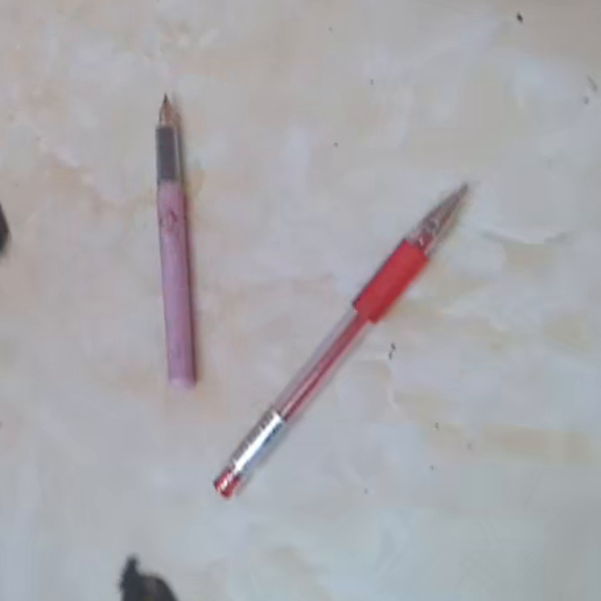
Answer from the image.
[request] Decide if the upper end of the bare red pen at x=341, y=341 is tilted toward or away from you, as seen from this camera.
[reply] Toward me
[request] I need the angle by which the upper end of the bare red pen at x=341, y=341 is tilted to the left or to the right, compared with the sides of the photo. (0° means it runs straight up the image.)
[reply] To the right by 39 degrees
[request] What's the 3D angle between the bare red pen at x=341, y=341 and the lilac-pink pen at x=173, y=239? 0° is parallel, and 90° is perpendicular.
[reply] 51 degrees
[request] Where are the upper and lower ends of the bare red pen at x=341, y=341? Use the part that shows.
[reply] x=468, y=185 and x=218, y=493
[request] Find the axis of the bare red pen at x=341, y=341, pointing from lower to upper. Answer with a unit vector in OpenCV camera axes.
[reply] [0.62, -0.76, -0.21]
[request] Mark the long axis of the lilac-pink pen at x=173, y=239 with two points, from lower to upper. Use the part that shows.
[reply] x=182, y=386 and x=165, y=97
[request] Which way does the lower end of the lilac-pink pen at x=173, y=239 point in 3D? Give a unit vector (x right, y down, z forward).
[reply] [0.09, 0.97, -0.23]
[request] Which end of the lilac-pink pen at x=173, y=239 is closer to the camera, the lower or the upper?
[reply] The lower end
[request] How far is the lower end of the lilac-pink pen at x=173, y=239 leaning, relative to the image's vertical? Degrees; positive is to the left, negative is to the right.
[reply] -3
